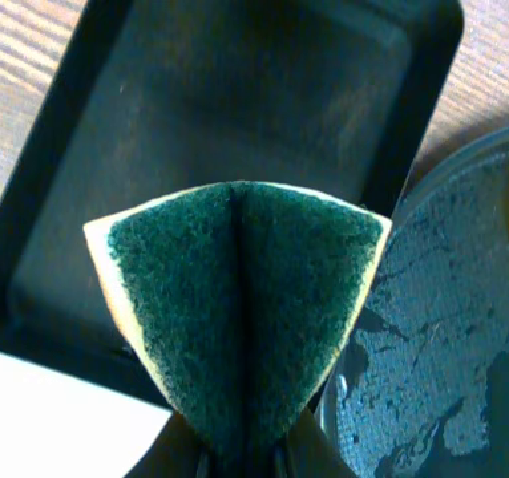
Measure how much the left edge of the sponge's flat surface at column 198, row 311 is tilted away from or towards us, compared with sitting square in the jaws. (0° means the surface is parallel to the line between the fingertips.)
Towards us by 16 deg
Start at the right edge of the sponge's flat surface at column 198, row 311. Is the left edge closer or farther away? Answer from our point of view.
Closer
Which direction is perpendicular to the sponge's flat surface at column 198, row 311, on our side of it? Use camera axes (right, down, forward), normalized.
(0.31, -0.27, -0.91)
